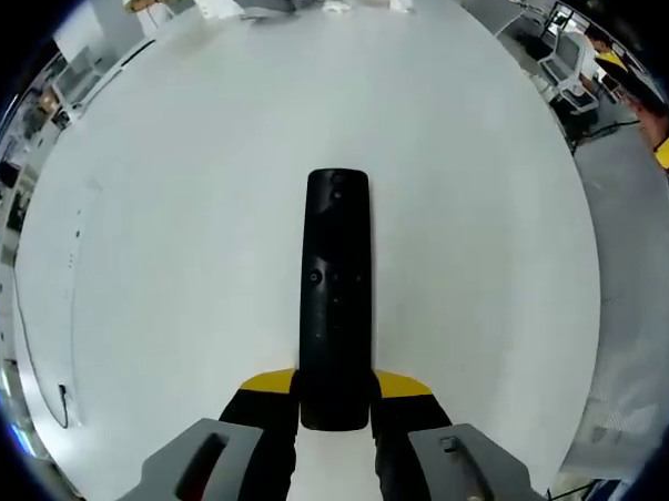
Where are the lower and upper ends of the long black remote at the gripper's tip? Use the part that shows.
<338, 430> and <333, 168>
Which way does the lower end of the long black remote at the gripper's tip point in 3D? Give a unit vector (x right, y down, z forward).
(0.01, 0.97, -0.24)
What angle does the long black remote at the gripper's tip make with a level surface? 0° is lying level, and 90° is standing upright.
1°.
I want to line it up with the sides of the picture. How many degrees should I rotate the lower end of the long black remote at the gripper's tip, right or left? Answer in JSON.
{"turn": "left", "degrees": 1}
